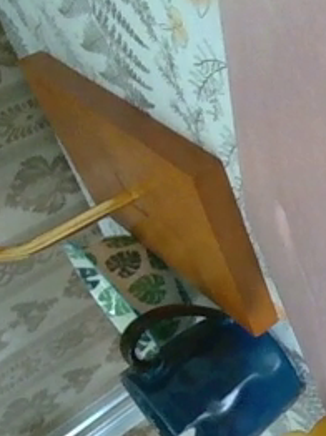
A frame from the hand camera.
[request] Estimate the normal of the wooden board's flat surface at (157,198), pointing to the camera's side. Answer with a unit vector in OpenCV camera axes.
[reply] (-0.82, 0.52, -0.24)
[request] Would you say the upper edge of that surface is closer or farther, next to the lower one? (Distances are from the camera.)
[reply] closer
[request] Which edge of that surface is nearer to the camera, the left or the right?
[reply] right
